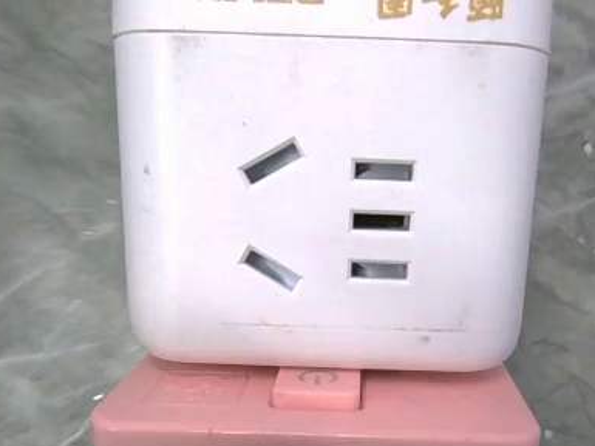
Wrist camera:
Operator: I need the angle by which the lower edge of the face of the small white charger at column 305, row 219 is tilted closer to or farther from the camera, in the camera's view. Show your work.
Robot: Normal (right, down, forward): x=-0.05, y=0.06, z=-1.00
Result: 3 degrees farther from the camera
